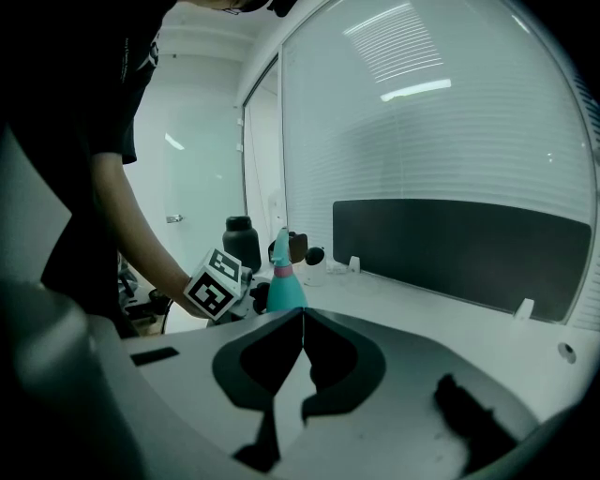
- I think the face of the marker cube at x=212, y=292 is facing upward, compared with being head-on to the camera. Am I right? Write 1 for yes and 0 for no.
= 0
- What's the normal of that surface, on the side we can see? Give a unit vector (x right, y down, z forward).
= (0.11, 0.19, -0.98)
